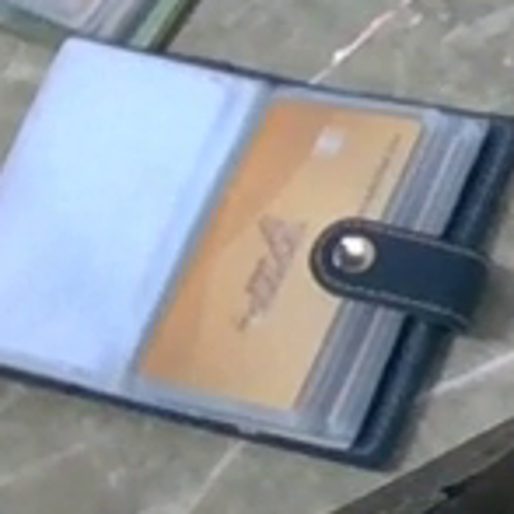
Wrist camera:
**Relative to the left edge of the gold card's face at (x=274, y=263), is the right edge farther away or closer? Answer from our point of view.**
Closer

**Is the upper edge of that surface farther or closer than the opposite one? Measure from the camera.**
Farther

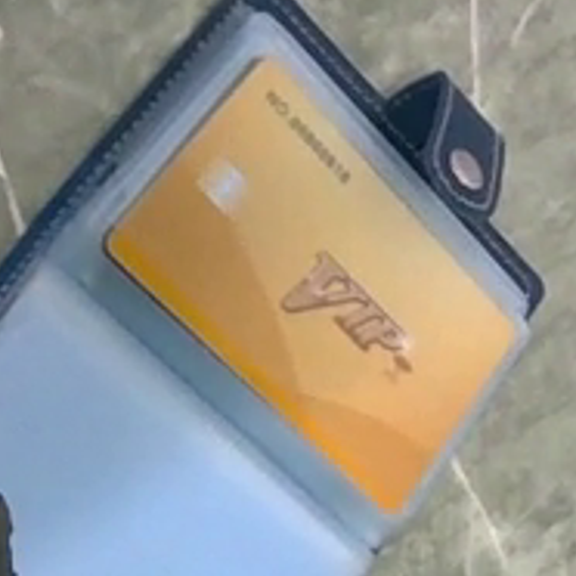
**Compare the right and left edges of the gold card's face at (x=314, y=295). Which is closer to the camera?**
The left edge

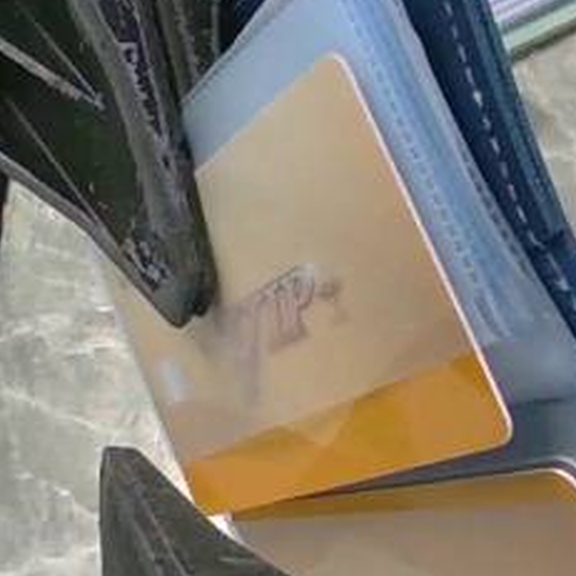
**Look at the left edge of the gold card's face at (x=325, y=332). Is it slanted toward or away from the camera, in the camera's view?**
Away from the camera

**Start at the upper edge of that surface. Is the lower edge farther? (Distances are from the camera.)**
Yep

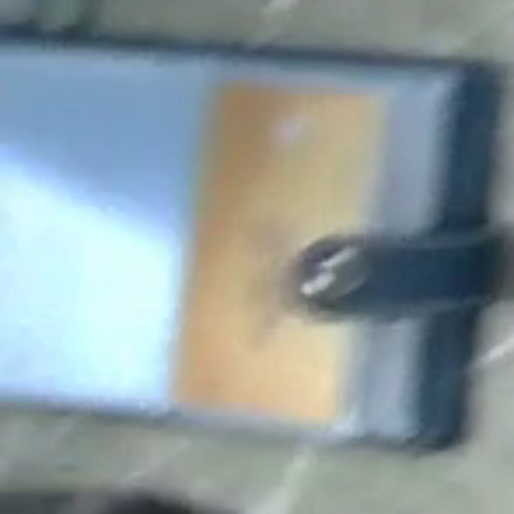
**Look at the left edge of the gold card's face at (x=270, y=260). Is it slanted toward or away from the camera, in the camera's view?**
Away from the camera

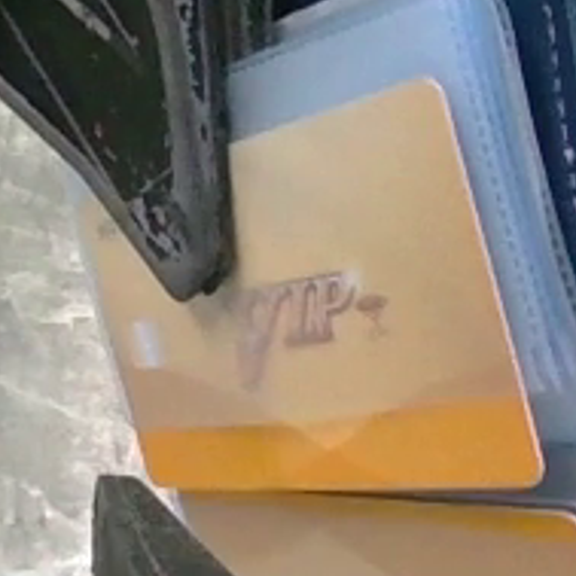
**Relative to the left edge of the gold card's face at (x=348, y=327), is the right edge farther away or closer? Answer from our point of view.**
Closer

